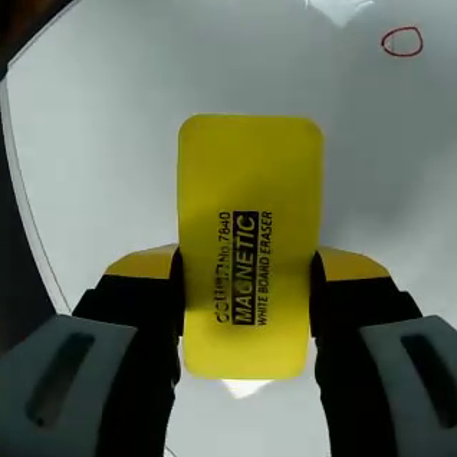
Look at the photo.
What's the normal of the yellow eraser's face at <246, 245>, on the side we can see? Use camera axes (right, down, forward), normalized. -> [-0.07, 0.24, -0.97]
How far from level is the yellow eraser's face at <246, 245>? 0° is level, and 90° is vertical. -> 20°
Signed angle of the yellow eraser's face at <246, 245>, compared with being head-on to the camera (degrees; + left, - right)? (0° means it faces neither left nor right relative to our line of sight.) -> 0
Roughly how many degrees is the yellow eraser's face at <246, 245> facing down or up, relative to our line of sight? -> 17° down
